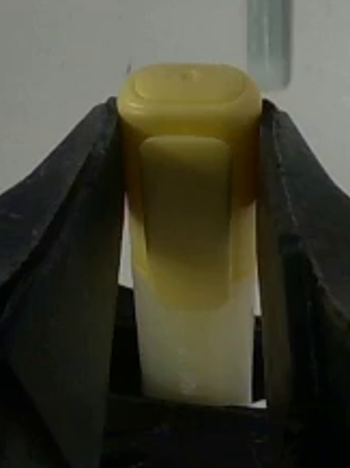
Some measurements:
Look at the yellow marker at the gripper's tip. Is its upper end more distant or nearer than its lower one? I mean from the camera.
Nearer
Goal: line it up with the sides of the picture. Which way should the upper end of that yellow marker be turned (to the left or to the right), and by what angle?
Turn it to the right by 2°
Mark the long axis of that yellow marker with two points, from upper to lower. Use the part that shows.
189,64 and 199,403
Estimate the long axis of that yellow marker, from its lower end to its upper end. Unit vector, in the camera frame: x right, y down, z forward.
[-0.04, -0.68, -0.73]
